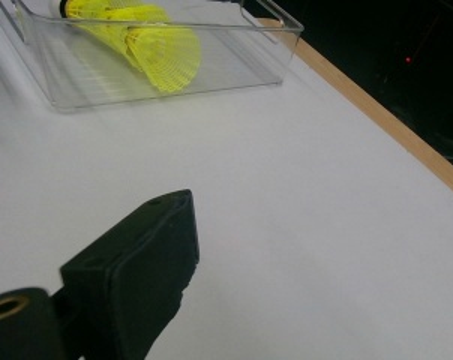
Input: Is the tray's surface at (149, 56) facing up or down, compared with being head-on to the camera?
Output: down
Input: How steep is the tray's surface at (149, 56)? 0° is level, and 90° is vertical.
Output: 85 degrees
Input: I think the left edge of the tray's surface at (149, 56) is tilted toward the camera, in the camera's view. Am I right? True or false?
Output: true
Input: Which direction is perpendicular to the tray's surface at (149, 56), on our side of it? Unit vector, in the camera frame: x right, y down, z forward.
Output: [0.50, 0.75, -0.43]
